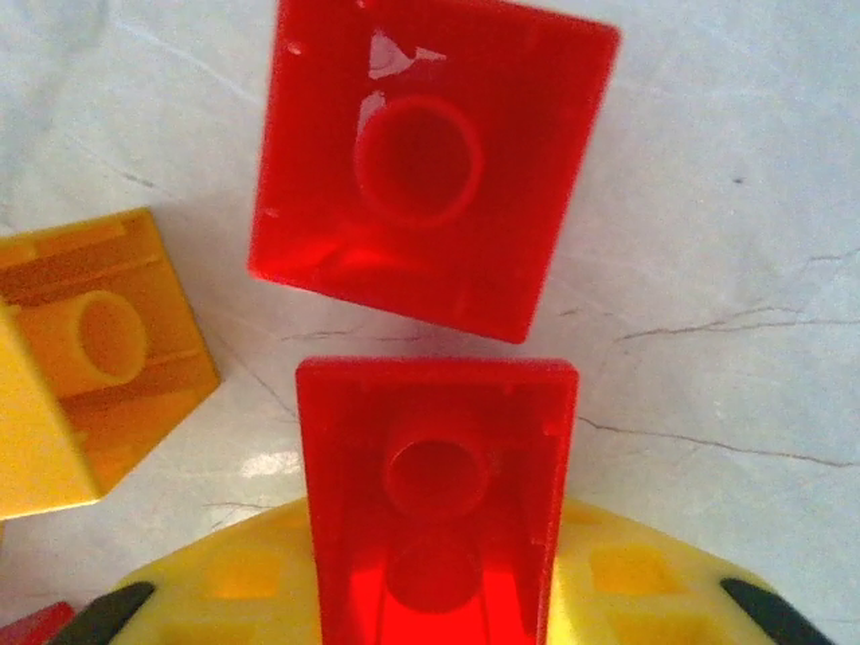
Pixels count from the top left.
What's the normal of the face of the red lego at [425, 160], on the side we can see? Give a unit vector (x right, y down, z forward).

x=-0.11, y=0.35, z=-0.93

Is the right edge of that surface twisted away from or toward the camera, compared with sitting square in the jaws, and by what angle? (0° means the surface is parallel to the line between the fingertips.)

6° toward

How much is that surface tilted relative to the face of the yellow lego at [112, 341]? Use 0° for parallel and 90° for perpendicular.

90°

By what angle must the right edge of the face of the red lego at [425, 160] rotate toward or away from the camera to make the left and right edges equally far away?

Turn it 7° away from the camera

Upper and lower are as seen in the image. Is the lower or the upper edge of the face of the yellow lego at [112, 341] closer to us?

Lower

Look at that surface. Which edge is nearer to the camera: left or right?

Left

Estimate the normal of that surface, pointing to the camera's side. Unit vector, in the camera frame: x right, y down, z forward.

x=0.95, y=-0.22, z=-0.20

